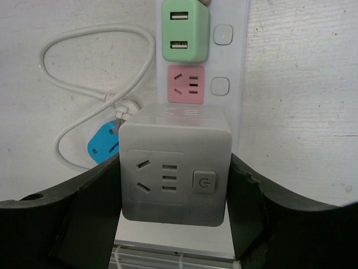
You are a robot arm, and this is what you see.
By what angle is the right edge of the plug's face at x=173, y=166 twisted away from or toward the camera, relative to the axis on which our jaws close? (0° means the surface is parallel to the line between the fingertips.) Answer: 4 degrees toward
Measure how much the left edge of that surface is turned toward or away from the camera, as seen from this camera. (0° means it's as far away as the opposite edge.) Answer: 7 degrees away
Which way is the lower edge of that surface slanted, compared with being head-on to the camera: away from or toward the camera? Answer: away
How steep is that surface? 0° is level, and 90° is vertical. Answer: 11 degrees
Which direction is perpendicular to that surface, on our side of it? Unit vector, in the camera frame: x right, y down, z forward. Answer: x=-0.10, y=0.25, z=-0.96
